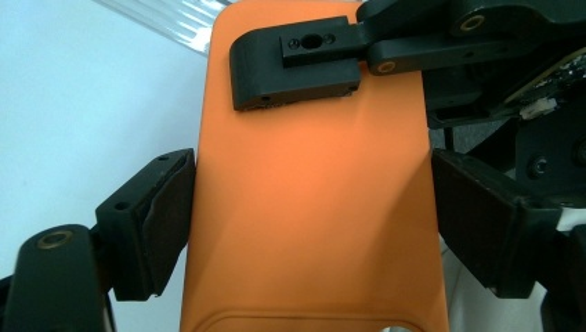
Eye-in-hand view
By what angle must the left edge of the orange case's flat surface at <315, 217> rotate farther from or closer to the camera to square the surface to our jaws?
Turn it farther from the camera by 1 degree
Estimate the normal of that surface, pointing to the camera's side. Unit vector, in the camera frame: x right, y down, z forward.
x=0.01, y=-0.28, z=-0.96
